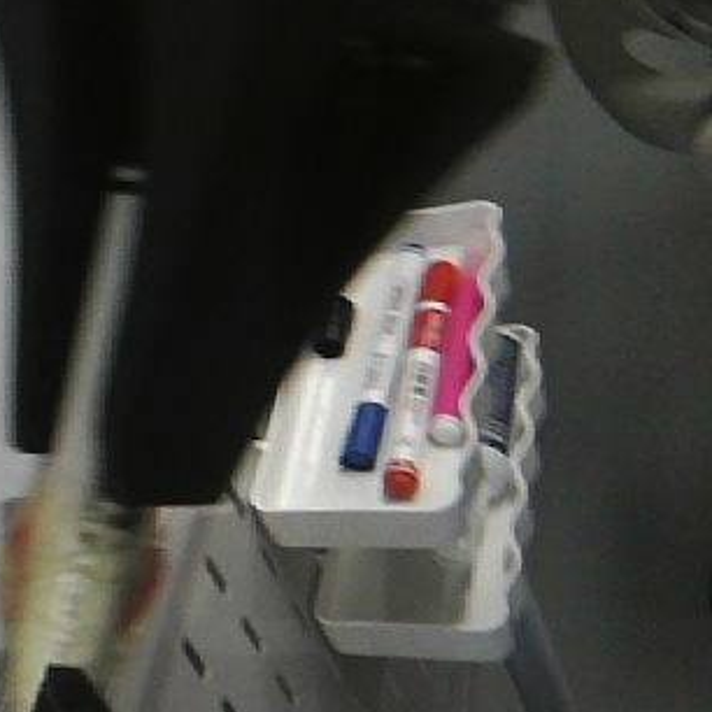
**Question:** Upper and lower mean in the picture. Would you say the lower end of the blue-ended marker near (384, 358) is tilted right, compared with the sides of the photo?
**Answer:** no

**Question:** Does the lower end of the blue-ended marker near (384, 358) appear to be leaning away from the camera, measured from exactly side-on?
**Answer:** no

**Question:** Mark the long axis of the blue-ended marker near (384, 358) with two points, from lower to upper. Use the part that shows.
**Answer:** (356, 470) and (414, 242)

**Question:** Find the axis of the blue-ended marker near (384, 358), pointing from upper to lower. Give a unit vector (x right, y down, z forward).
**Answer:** x=-0.17, y=0.68, z=-0.71

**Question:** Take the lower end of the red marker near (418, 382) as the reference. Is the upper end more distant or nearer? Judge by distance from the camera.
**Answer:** more distant

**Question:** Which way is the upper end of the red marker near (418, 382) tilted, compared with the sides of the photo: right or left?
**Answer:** right

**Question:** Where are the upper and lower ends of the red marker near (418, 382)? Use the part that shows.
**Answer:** (442, 261) and (395, 500)

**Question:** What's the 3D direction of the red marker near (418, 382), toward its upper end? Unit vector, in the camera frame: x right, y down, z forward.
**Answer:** x=0.15, y=-0.69, z=0.70

